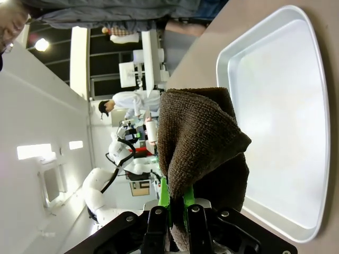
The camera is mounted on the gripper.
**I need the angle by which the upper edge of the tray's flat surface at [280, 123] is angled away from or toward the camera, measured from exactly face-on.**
toward by 7 degrees

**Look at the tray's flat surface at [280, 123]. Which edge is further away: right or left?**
left

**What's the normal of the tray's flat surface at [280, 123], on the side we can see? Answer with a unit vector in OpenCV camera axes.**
x=-0.98, y=0.10, z=-0.19

